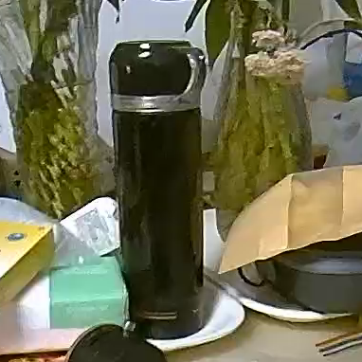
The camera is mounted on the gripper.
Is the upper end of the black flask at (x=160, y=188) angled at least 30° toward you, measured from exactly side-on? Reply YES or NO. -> NO
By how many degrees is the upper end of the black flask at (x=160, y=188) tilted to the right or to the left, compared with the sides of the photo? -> 3° to the left.
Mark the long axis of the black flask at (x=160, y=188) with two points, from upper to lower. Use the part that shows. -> (x=151, y=40) and (x=167, y=339)
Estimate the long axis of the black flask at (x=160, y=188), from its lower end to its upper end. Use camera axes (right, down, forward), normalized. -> (-0.03, -0.97, -0.23)
